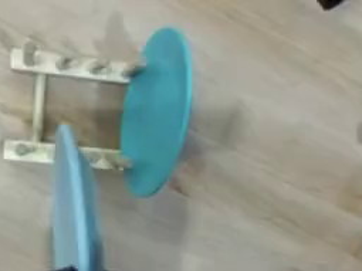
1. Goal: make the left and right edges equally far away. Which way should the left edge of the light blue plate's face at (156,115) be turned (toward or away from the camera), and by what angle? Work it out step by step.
Normal (right, down, forward): x=-0.89, y=-0.13, z=-0.43
Result: turn it toward the camera by 67 degrees
